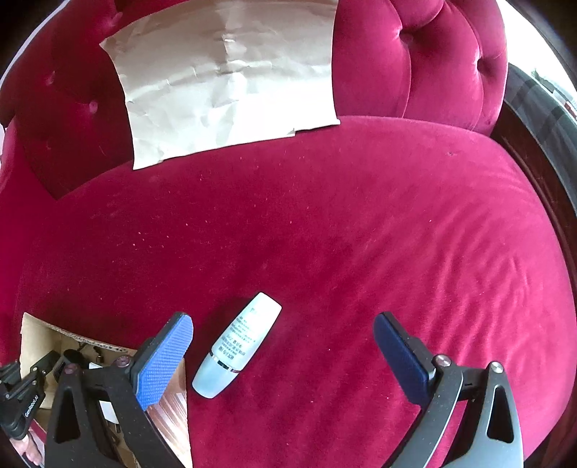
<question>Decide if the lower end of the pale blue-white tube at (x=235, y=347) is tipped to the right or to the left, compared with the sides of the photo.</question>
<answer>Left</answer>
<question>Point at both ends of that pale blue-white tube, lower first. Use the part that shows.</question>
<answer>(x=200, y=395) and (x=270, y=297)</answer>
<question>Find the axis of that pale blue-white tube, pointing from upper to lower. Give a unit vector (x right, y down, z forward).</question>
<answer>[-0.55, 0.75, -0.36]</answer>
